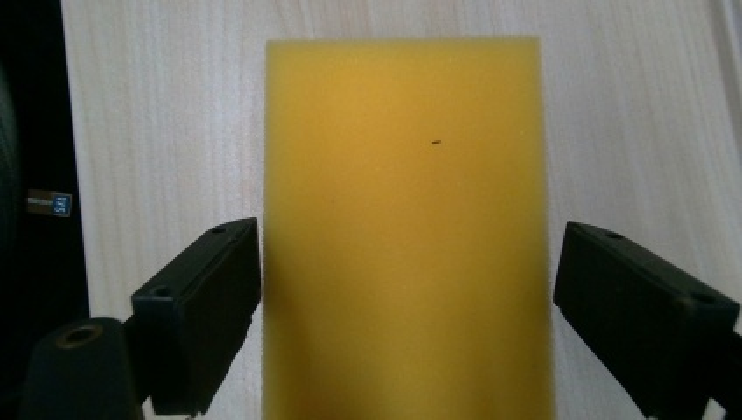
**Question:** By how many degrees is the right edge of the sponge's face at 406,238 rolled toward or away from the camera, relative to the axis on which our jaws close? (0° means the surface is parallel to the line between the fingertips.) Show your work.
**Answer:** Normal (right, down, forward): [-0.03, -0.06, -1.00]
Line between the fingertips: [1.00, 0.01, 0.01]
Result: toward the camera by 2°

